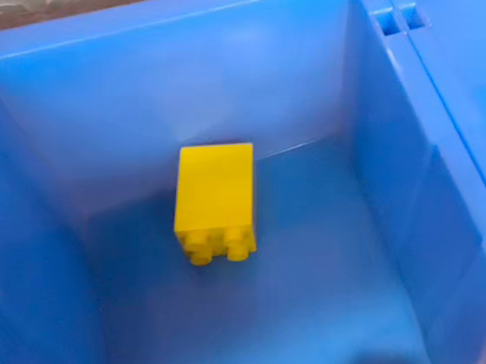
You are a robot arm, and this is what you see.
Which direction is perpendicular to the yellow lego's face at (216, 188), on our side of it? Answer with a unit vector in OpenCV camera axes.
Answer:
[-0.07, -0.41, -0.91]
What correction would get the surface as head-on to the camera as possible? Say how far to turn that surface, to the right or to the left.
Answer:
Turn it right by 7 degrees
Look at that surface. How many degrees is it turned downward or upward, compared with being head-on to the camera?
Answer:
Up by 24 degrees
